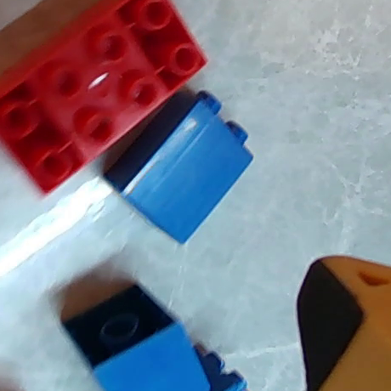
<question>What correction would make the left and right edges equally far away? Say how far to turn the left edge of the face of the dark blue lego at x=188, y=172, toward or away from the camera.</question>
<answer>turn it 30 degrees away from the camera</answer>
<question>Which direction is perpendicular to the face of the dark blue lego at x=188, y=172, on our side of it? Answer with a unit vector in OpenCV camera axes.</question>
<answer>[0.50, 0.29, -0.82]</answer>
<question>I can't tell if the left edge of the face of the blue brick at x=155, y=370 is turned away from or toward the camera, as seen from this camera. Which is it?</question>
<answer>toward the camera</answer>
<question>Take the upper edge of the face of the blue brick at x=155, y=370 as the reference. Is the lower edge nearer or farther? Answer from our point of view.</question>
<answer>farther</answer>
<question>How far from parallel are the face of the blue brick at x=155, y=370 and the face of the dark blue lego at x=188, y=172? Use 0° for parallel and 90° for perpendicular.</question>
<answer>0 degrees</answer>
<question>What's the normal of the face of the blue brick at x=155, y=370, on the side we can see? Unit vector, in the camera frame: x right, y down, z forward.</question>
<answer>[0.50, 0.29, -0.82]</answer>
